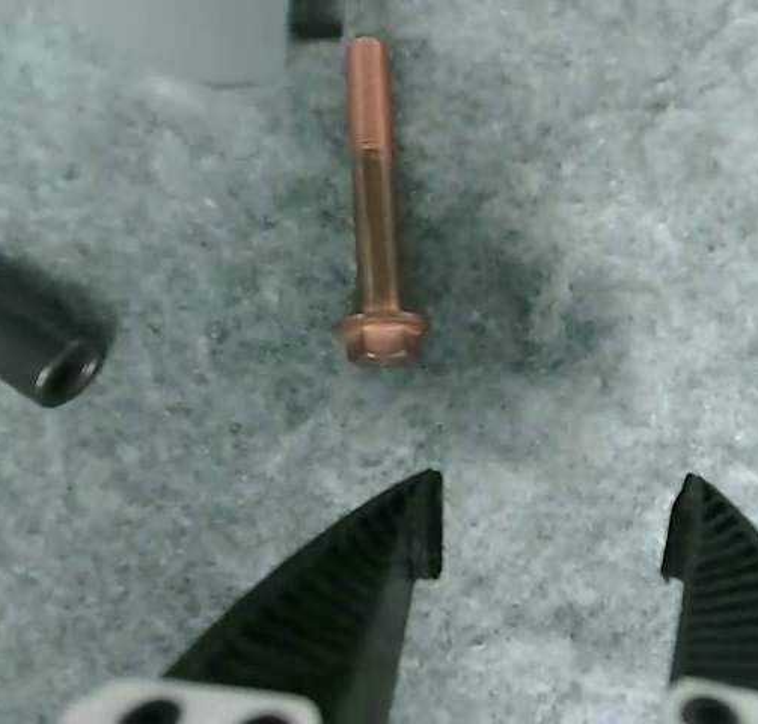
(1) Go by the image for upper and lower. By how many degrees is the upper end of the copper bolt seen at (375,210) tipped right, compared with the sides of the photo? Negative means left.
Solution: -3
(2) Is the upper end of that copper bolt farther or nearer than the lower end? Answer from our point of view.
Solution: Farther
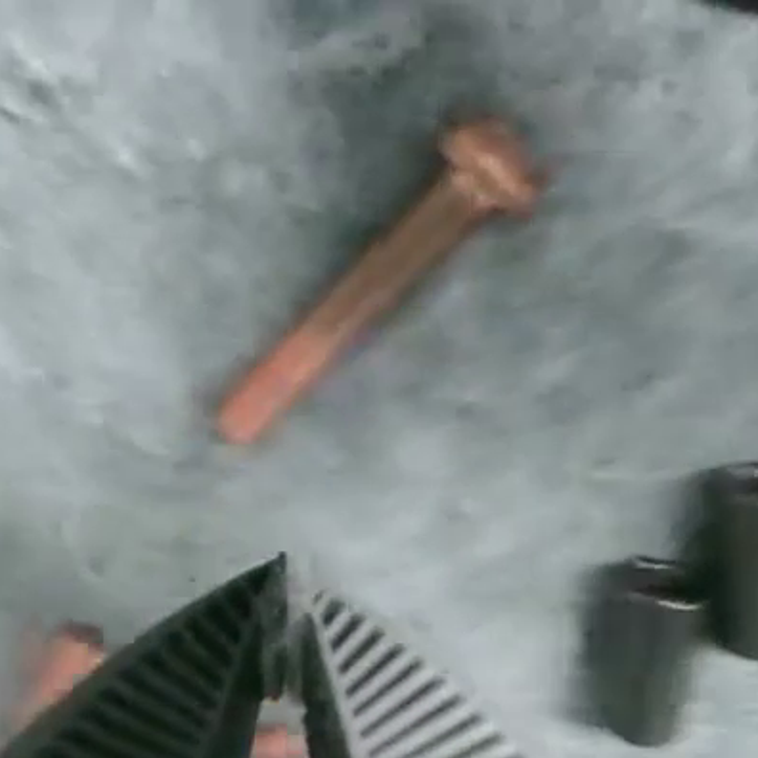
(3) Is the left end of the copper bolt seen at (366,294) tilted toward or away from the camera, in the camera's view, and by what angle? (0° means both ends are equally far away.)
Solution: Away by 11°
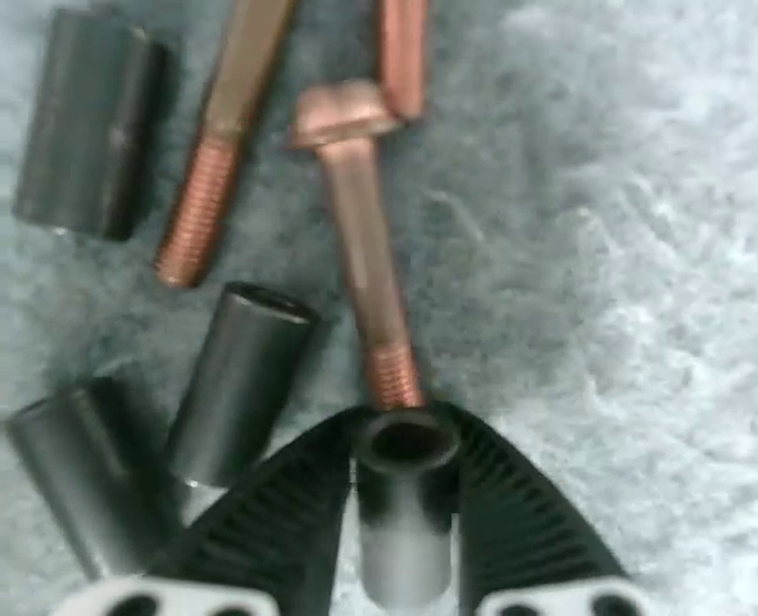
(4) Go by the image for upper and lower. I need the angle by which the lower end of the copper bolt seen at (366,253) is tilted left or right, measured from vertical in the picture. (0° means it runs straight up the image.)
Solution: Right by 12°
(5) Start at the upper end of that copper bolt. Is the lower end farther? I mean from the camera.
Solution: Yes
